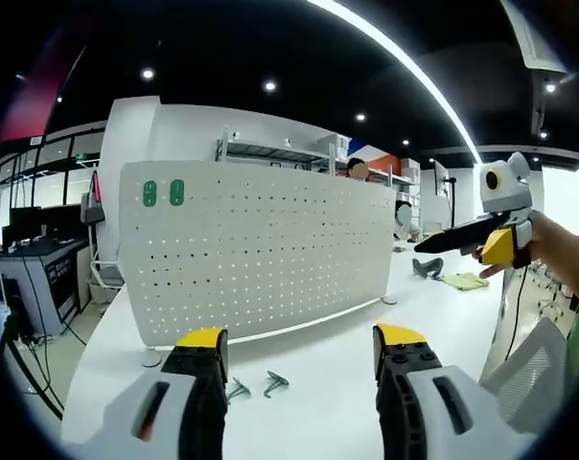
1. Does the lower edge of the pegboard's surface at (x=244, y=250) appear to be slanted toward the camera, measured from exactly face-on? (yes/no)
No
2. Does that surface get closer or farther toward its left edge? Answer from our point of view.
Closer
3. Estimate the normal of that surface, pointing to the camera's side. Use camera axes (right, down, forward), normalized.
[0.46, 0.10, -0.88]
